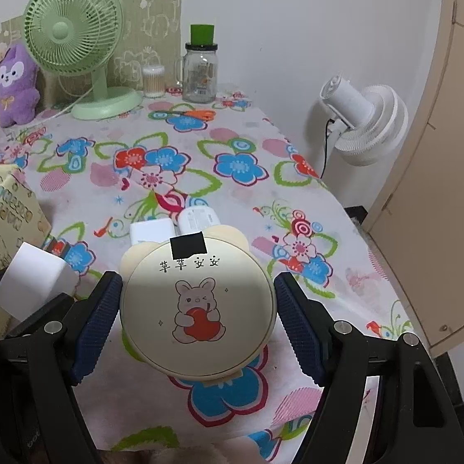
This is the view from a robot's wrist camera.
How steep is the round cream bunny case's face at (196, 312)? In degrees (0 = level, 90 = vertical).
10°

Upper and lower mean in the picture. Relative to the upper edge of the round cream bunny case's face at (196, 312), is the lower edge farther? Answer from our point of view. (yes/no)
no

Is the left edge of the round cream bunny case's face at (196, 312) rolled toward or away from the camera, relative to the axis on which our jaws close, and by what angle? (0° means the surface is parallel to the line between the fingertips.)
4° away

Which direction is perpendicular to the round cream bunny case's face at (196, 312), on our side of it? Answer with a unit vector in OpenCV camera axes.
[0.04, -0.52, -0.85]

